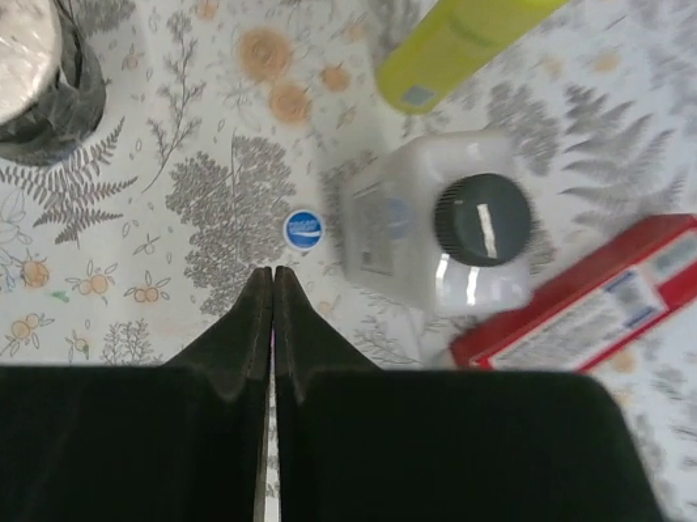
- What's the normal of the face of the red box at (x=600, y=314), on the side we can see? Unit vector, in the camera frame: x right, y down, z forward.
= x=0.17, y=0.02, z=-0.98
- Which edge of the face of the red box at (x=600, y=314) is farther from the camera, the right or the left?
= right
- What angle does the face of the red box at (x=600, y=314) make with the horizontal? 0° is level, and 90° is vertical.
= 2°
